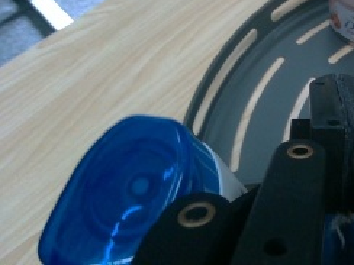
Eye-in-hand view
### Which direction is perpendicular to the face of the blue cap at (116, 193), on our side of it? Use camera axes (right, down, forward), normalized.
x=-0.41, y=-0.34, z=-0.85

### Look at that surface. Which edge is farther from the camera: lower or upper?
The upper edge

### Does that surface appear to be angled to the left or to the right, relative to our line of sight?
To the left

